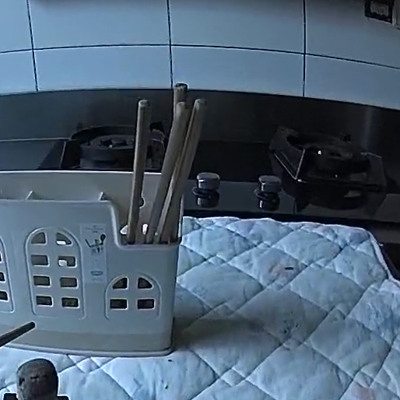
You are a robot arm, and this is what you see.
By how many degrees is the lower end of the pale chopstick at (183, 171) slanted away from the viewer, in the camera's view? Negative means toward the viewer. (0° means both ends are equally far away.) 45
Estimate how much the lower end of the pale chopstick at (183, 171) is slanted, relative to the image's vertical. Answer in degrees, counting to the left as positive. 15
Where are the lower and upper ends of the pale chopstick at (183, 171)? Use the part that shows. (162, 244) and (201, 98)
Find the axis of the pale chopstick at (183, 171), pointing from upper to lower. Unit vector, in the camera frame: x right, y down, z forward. [-0.23, 0.65, 0.72]
